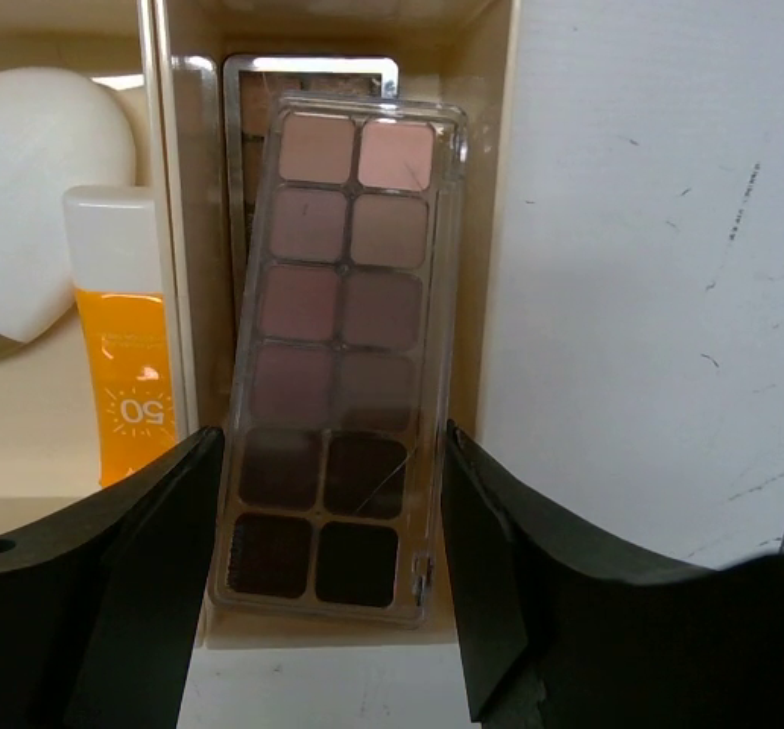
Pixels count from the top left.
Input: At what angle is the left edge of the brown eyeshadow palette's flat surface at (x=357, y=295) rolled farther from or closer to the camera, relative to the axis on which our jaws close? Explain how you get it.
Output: Normal (right, down, forward): [0.02, -0.06, -1.00]
Line between the fingertips: [1.00, 0.01, 0.06]
Result: 2 degrees farther
